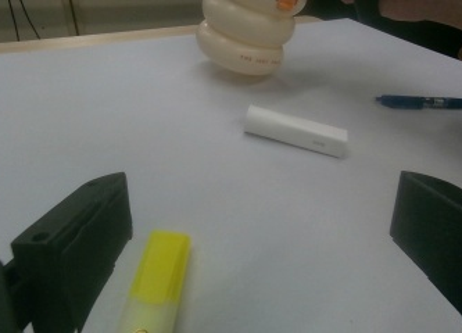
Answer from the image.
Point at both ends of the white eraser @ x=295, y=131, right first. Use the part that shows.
x=347, y=145 and x=246, y=117

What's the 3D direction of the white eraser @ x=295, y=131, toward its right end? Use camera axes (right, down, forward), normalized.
x=0.95, y=0.28, z=-0.12

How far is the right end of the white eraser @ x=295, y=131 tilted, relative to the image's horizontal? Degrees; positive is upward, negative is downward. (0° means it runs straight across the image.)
-15

